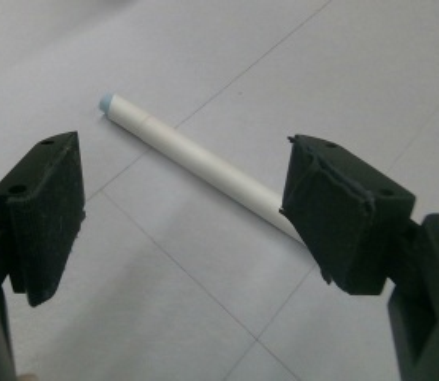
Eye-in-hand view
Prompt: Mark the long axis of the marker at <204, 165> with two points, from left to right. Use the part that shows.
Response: <101, 99> and <312, 235>

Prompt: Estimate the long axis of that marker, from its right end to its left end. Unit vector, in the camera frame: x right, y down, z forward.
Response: (-0.82, -0.55, 0.15)

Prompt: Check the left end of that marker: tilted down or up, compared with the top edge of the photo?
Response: up

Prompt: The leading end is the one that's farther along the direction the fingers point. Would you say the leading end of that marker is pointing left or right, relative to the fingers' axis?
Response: left

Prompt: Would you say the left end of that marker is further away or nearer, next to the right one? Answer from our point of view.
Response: further away

